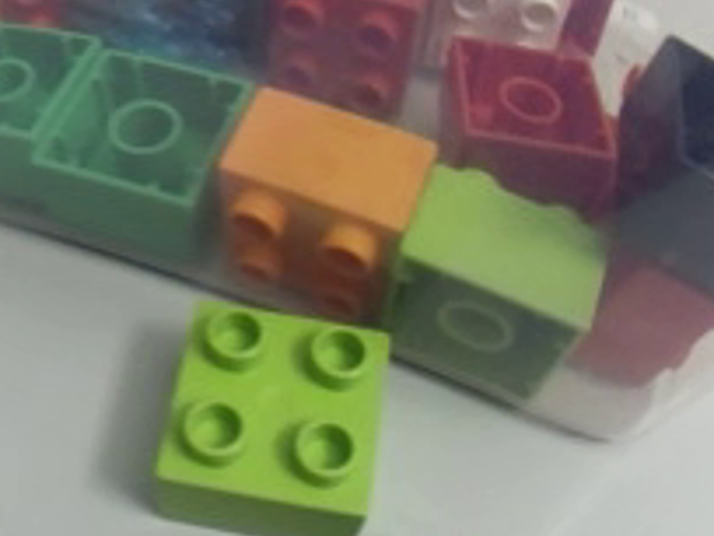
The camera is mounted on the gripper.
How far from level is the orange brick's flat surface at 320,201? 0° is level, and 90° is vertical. 86°
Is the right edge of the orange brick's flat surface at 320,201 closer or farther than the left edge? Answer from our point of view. closer
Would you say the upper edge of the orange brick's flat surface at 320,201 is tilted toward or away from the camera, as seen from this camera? toward
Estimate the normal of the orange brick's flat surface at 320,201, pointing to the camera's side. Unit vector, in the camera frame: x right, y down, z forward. [-0.32, 0.77, -0.56]
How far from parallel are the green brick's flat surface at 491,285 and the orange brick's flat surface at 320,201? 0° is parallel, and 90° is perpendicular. 2°
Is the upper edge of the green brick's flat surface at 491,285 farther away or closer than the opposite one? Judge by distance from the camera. closer
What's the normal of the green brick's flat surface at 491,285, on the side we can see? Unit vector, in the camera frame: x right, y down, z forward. [-0.31, 0.75, -0.59]
